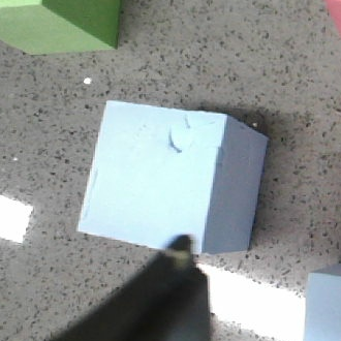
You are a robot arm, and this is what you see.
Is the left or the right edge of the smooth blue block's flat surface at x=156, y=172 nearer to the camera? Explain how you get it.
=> Normal (right, down, forward): [-0.47, -0.13, -0.87]
Result: The right edge
